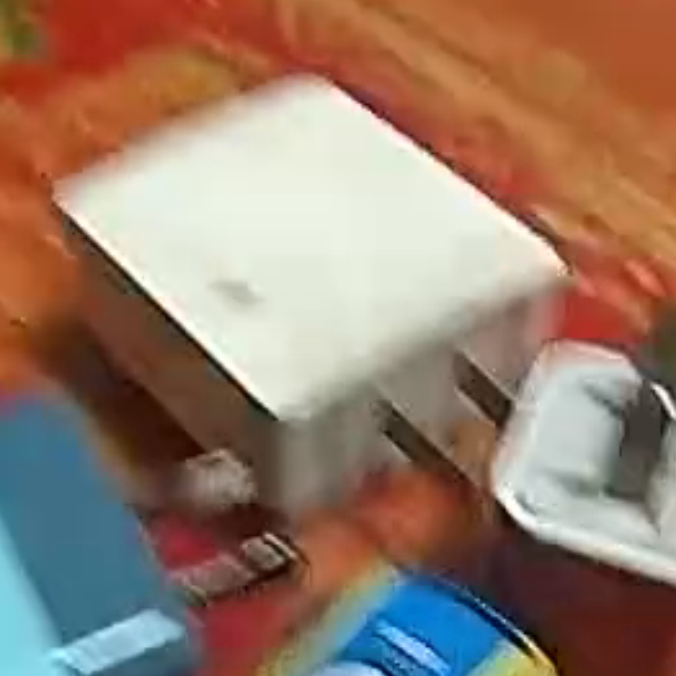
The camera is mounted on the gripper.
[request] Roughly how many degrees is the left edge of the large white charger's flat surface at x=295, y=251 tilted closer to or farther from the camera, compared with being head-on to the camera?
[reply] closer by 1°
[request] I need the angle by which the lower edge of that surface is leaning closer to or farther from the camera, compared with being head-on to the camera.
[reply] closer by 47°
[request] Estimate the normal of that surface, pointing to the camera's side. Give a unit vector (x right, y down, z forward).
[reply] x=0.03, y=-0.70, z=-0.71
